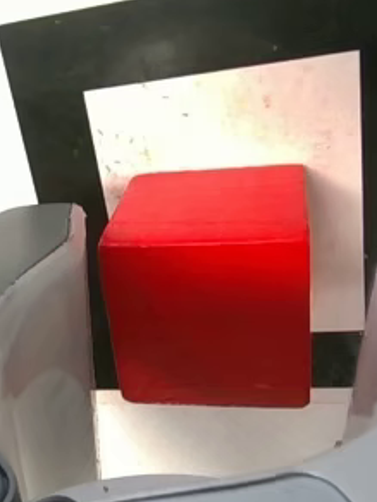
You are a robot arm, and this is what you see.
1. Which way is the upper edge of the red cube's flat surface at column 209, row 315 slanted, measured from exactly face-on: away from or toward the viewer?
toward
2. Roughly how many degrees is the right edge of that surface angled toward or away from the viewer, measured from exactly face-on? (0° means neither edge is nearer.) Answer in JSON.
{"direction": "toward", "degrees": 9}
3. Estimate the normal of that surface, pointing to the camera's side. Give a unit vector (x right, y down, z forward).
[-0.16, 0.39, -0.91]
